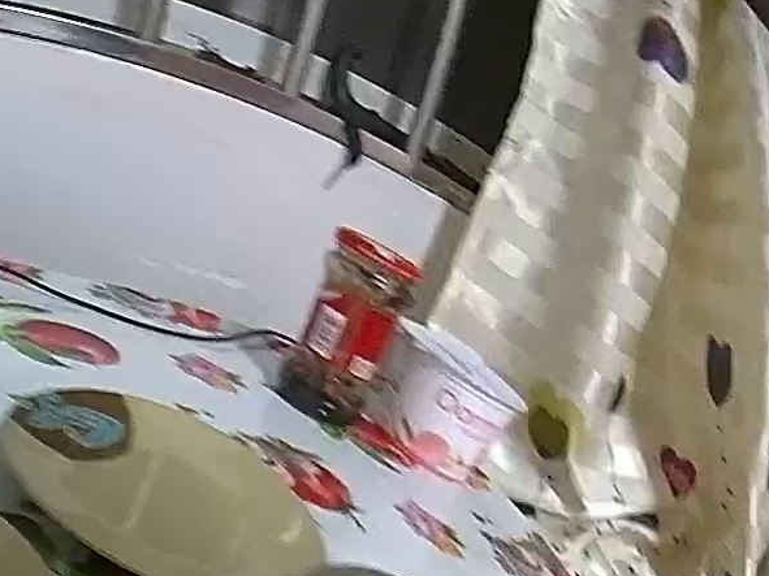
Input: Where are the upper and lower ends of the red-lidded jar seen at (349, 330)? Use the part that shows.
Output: (384, 245) and (311, 416)
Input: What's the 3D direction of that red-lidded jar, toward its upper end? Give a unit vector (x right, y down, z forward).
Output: [0.44, -0.89, -0.11]
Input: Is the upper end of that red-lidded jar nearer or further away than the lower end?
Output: Nearer.
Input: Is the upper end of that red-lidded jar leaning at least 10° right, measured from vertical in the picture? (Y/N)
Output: Y
